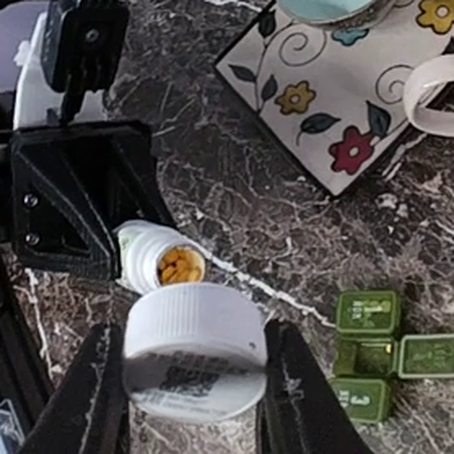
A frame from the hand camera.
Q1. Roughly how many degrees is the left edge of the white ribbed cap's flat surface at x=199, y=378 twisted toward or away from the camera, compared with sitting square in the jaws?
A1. Toward the camera by 1 degree.

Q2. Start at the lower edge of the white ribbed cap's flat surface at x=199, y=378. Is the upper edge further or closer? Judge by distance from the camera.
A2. Closer.

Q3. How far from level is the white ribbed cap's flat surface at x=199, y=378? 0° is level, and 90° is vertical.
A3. 67 degrees.

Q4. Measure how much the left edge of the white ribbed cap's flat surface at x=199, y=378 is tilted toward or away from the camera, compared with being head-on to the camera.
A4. Toward the camera by 2 degrees.

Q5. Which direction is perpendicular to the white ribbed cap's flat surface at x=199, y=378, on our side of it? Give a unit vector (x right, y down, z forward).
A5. x=0.07, y=0.61, z=-0.79

